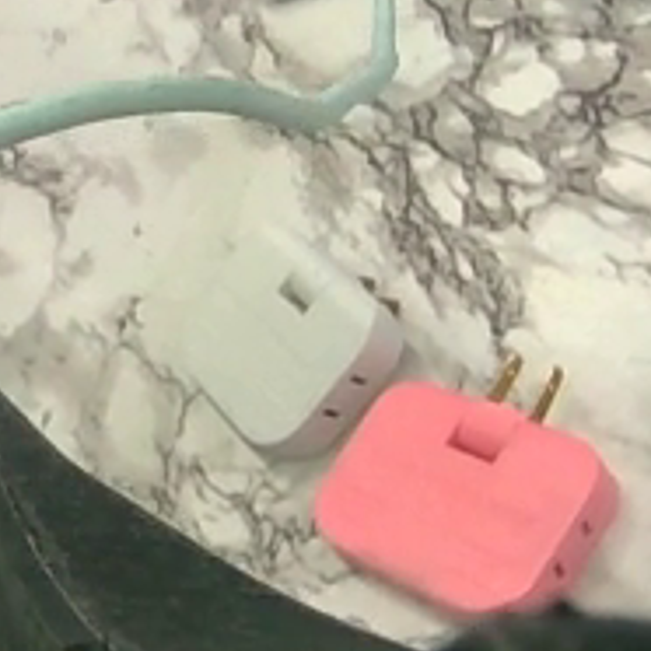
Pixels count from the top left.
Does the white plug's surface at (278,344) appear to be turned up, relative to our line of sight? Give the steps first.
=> Normal (right, down, forward): x=-0.57, y=-0.33, z=-0.75
Result: yep
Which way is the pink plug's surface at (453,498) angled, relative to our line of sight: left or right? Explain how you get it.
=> Normal (right, down, forward): x=-0.39, y=-0.52, z=-0.76
Result: left
